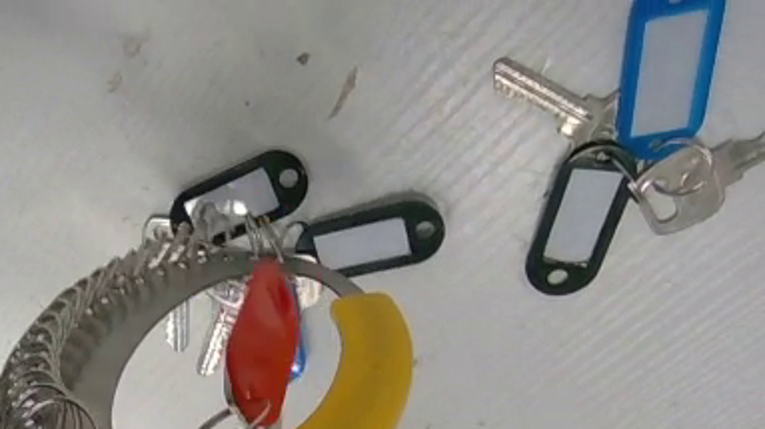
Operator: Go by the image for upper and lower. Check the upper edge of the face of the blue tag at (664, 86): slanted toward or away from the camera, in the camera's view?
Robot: toward
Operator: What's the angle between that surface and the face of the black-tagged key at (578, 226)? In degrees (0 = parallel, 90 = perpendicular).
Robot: 6 deg
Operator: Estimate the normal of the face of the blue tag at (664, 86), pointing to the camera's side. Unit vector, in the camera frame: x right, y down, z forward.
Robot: (0.02, 0.29, -0.96)
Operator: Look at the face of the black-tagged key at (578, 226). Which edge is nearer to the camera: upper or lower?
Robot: upper
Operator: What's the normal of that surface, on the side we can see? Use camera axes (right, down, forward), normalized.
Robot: (-0.05, 0.36, -0.93)
